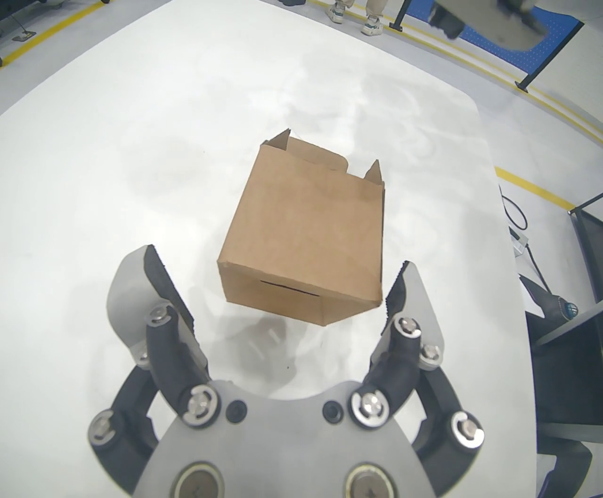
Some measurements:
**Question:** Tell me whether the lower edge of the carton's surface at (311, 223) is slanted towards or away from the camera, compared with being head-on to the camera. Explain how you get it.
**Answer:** Normal (right, down, forward): x=0.23, y=-0.43, z=-0.87
Result: towards the camera

